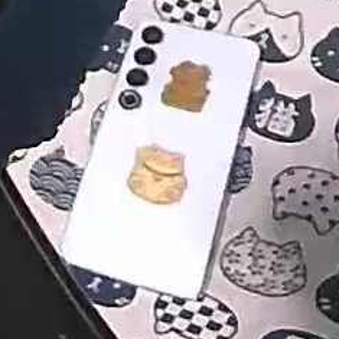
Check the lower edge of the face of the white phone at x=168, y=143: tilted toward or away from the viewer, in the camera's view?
Toward the viewer
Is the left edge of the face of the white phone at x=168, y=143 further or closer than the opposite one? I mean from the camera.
Further
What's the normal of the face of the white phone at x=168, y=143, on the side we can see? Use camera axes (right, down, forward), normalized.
(-0.23, -0.36, -0.91)
